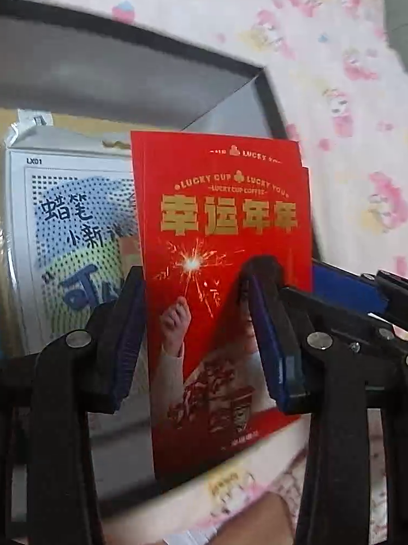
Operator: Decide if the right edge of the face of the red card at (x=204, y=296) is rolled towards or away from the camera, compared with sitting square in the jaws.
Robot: away
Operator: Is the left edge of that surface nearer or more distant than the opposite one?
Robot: nearer
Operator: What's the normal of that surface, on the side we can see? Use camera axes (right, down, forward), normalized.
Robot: [0.31, -0.01, -0.95]
